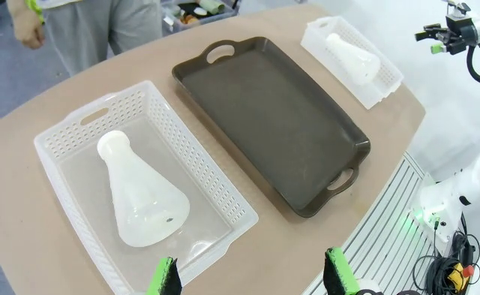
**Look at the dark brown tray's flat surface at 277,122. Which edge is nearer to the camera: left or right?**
Left.

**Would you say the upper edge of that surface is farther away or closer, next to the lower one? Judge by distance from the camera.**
Farther away.

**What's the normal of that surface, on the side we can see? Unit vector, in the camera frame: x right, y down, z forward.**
[0.27, -0.49, -0.83]

